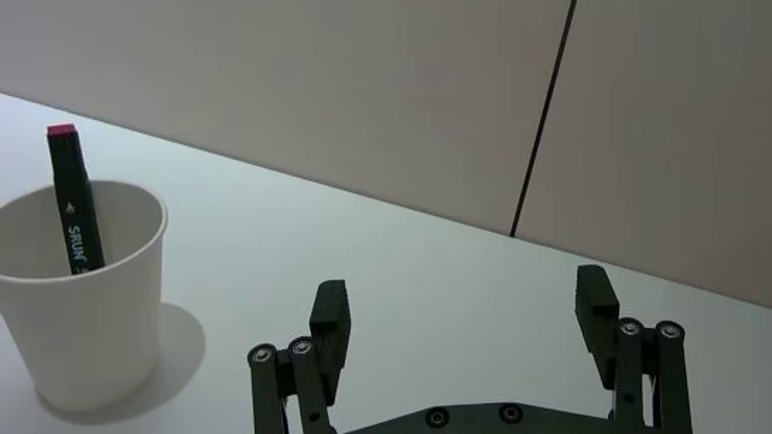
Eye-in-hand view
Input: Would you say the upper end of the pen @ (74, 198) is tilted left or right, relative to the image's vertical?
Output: left
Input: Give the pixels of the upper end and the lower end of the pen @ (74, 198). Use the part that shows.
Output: (60, 125) and (87, 271)
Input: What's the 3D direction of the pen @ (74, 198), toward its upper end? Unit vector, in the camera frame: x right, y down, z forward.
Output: (-0.18, -0.97, -0.15)
